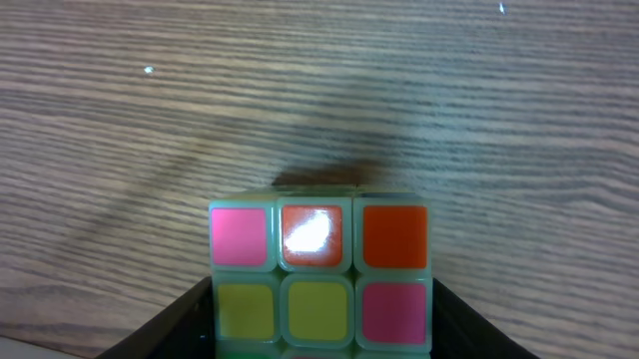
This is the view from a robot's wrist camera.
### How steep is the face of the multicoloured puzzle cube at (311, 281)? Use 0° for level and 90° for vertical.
2 degrees

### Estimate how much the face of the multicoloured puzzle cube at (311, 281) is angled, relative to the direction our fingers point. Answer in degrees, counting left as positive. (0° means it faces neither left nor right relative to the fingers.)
8

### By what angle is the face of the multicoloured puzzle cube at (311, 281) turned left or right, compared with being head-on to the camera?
left by 9 degrees

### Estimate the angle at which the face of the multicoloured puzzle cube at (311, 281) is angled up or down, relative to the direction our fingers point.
up by 24 degrees

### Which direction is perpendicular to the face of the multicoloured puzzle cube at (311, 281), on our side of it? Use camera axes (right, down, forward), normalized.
[-0.12, 0.01, -0.99]

